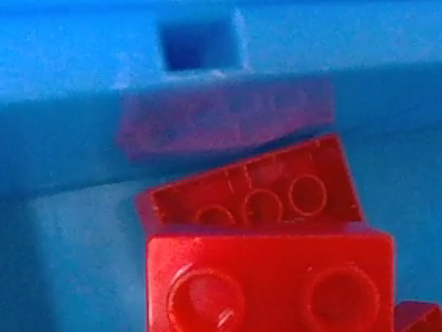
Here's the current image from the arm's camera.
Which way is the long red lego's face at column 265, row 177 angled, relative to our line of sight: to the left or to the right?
To the right

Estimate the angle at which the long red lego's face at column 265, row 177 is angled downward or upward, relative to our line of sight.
Upward by 7 degrees

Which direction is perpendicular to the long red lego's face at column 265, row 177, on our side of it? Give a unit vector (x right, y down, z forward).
x=0.27, y=-0.14, z=-0.95

